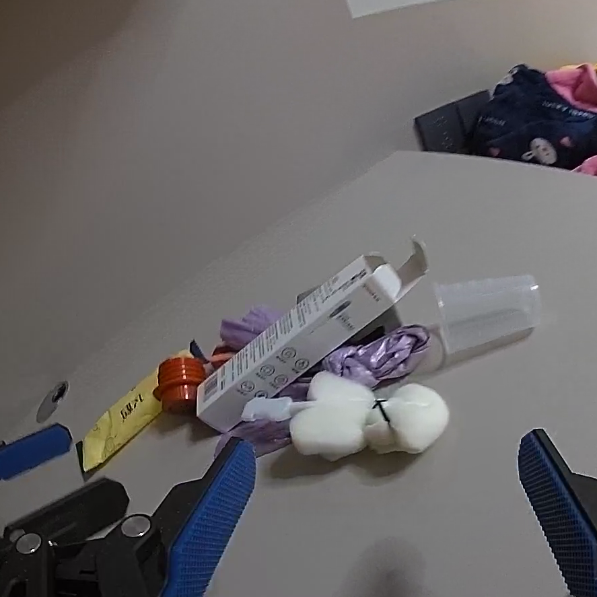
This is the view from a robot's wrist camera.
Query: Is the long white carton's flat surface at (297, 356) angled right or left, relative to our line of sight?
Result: Right
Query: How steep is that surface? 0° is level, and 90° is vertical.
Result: 88 degrees
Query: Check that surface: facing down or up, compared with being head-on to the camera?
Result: Down
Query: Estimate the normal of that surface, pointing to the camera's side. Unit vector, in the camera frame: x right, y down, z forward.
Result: x=0.14, y=0.51, z=-0.85
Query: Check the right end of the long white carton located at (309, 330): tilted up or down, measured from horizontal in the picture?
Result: Up
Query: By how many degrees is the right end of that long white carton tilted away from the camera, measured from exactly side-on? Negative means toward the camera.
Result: -16
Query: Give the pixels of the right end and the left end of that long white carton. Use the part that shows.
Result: (423, 246) and (199, 418)
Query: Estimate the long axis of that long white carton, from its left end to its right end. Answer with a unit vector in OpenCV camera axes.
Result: x=0.77, y=-0.60, z=-0.21
